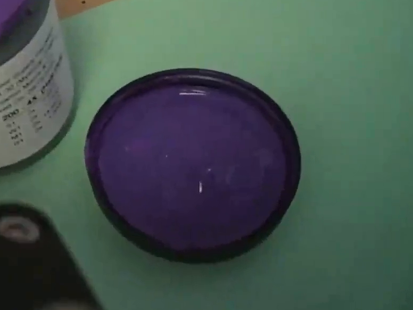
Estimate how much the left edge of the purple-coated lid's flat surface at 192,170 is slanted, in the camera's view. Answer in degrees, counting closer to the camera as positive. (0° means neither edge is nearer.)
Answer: 2
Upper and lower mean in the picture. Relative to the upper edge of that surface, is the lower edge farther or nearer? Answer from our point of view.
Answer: Nearer.
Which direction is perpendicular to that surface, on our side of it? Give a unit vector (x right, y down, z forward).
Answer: x=0.05, y=-0.48, z=-0.87
